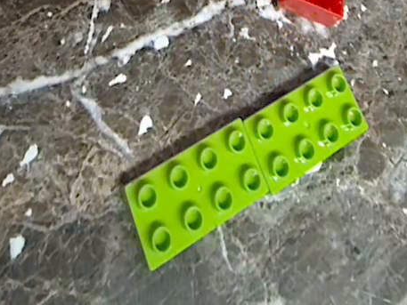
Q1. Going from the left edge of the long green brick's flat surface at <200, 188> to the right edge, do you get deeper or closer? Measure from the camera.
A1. deeper

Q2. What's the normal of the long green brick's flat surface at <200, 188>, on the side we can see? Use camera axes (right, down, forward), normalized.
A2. [0.29, -0.08, -0.95]

